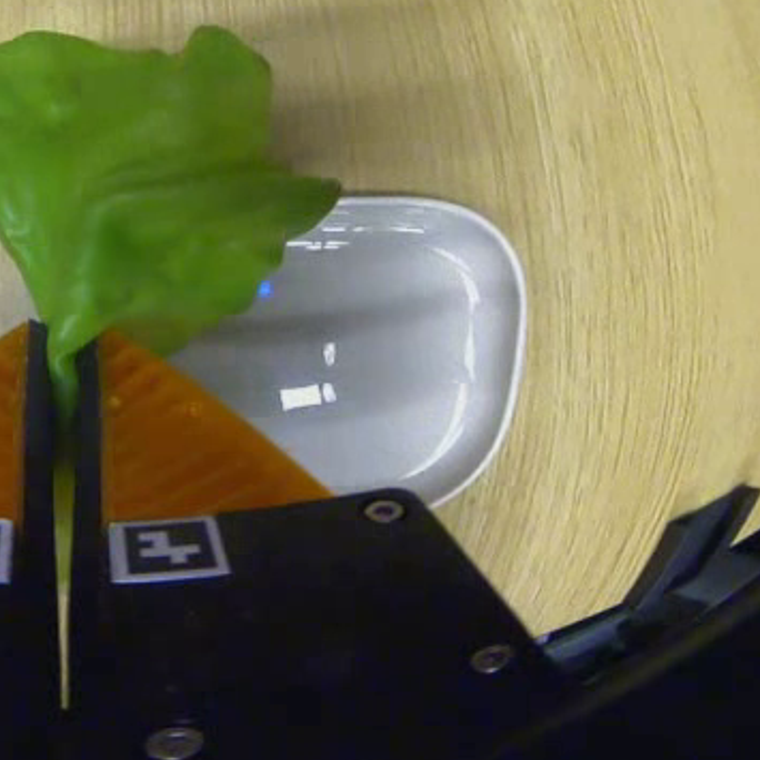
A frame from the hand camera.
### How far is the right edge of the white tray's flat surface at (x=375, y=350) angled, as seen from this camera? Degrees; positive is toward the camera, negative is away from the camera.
-14

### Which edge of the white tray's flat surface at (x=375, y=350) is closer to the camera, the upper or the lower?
the upper edge

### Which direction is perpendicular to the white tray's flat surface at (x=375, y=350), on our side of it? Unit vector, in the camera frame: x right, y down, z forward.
(0.24, 0.27, -0.93)

